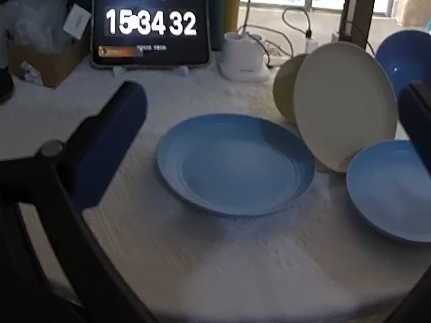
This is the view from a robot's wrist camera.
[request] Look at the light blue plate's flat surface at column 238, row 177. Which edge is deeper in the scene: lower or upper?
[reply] Upper
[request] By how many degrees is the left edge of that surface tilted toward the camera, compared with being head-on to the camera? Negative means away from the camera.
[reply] 8
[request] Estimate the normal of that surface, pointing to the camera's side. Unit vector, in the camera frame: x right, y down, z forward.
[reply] (0.06, -0.71, -0.70)
